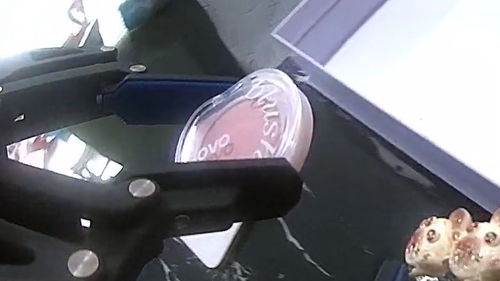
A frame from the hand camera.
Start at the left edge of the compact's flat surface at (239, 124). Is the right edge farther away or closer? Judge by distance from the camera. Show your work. Normal (right, down, forward): (-0.64, -0.42, -0.65)
Result: Closer
